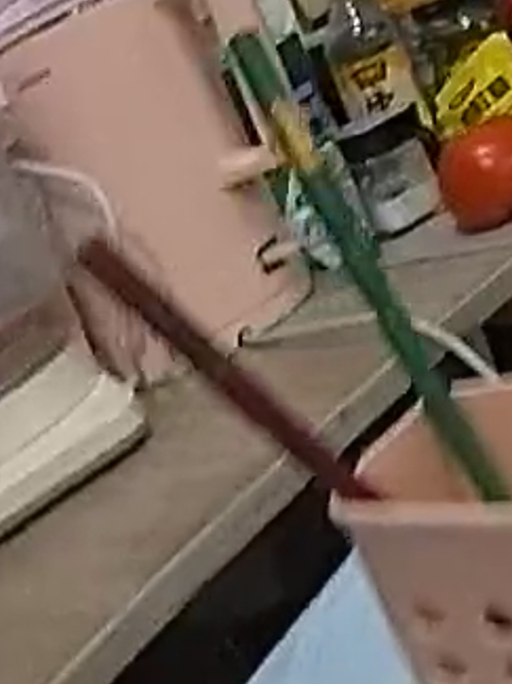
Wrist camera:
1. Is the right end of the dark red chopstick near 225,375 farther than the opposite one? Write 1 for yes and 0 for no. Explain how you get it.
Ends: right 368,504; left 86,242
Axis, left to right (right, down, forward): x=0.73, y=0.66, z=0.14
Result: 1
